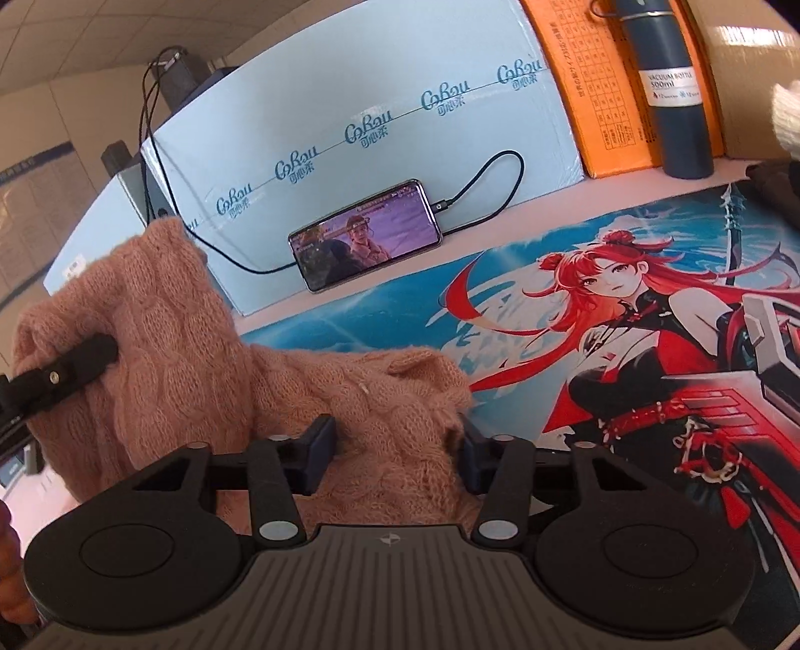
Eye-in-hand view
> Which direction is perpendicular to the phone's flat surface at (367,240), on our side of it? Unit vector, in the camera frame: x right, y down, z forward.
[-0.18, 0.27, -0.95]
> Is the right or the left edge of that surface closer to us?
right
